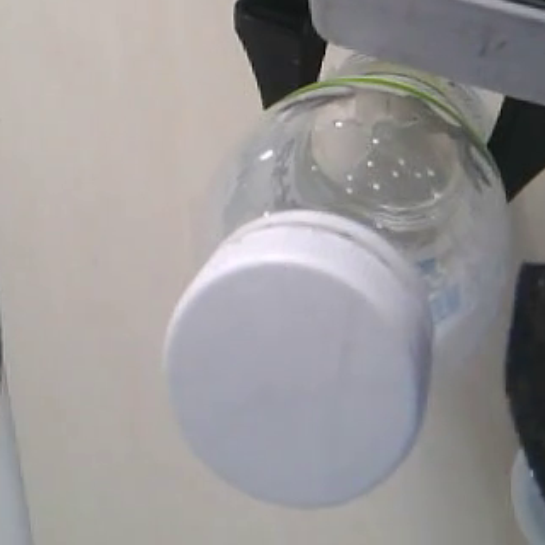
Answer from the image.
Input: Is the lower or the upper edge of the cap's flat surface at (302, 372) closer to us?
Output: The upper edge.
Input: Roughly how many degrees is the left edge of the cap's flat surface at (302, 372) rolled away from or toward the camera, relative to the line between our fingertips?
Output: 15° away from the camera.
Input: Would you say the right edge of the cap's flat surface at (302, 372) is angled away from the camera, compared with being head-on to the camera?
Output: No.
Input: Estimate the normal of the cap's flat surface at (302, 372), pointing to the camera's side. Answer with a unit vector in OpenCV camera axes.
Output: (-0.24, 0.32, -0.92)
